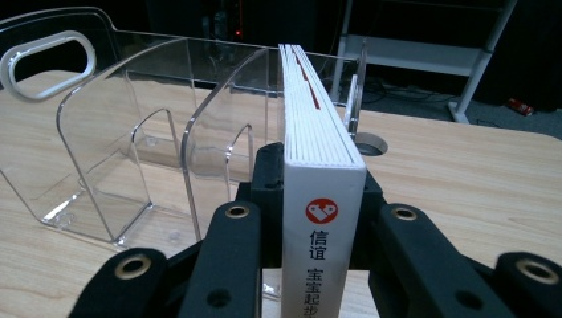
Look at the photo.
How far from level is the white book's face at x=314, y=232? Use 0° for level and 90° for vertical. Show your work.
Normal (right, down, forward): [0.02, 0.44, -0.90]
Up: [0.03, -0.78, -0.63]
Result: 77°
